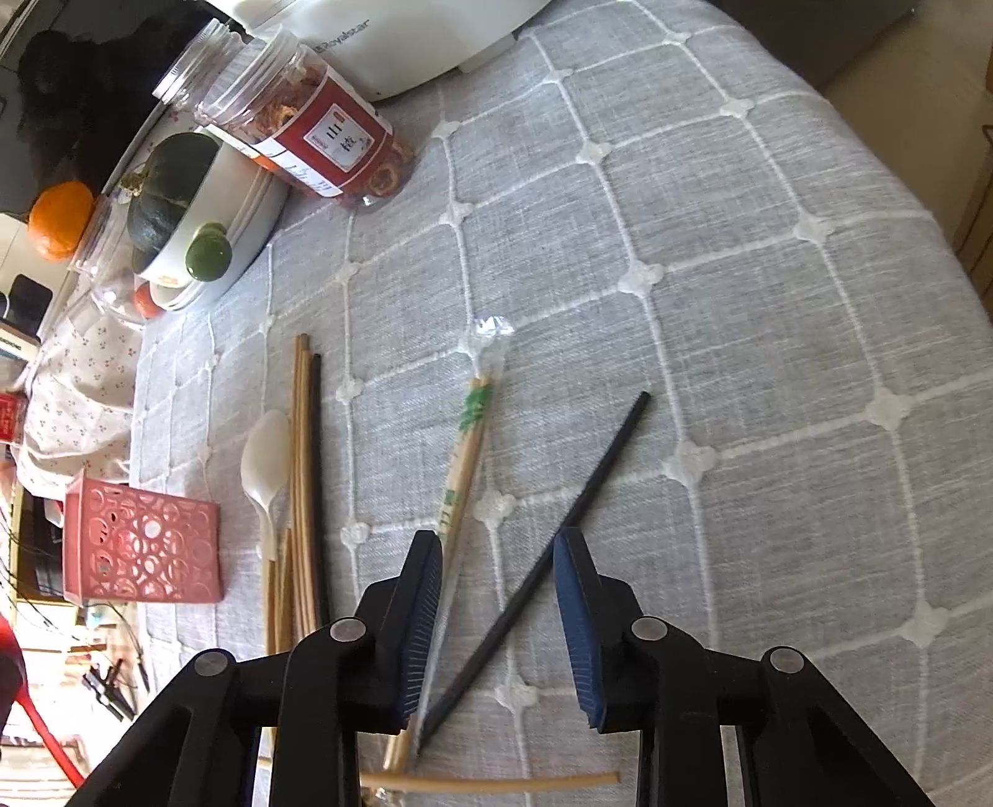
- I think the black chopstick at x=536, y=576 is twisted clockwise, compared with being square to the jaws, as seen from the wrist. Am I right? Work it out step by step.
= Ends: upper x=647, y=392; lower x=411, y=748
Axis, lower to upper (right, down, forward): x=0.50, y=-0.86, z=-0.01
Fingers: x=0.00, y=-0.23, z=0.97
Result: yep
